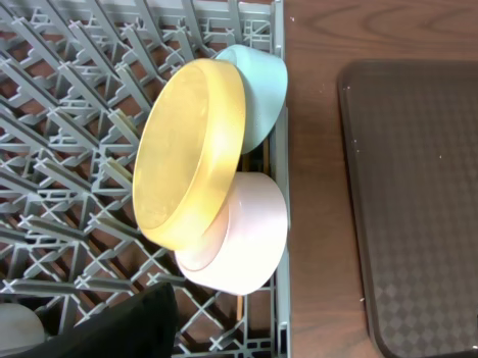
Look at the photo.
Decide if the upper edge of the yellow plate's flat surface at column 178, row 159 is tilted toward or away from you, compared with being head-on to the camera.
away

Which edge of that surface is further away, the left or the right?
left

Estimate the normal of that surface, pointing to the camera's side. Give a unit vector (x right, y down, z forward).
(-0.83, -0.20, -0.52)

